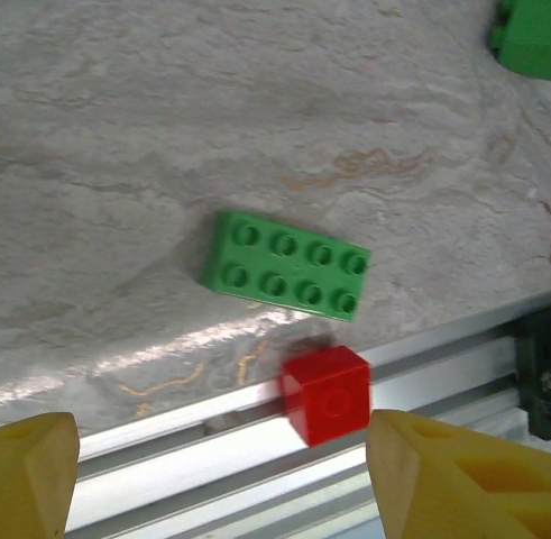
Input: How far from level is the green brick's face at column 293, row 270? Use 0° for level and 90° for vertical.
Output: 2°
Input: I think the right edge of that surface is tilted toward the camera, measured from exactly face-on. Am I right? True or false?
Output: false
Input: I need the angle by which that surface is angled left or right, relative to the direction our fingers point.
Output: right by 16°
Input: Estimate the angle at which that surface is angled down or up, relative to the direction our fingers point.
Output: up by 20°
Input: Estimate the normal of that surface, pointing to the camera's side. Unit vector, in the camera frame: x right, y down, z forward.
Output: (0.37, 0.08, -0.93)
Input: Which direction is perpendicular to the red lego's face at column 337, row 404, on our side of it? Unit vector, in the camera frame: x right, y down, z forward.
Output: (0.38, 0.16, -0.91)
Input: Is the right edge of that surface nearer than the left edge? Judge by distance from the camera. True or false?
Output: false
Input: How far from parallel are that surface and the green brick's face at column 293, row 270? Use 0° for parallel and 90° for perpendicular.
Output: 5°
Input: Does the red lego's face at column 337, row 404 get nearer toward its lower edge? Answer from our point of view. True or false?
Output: false
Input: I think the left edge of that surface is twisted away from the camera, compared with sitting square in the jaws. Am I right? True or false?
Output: false
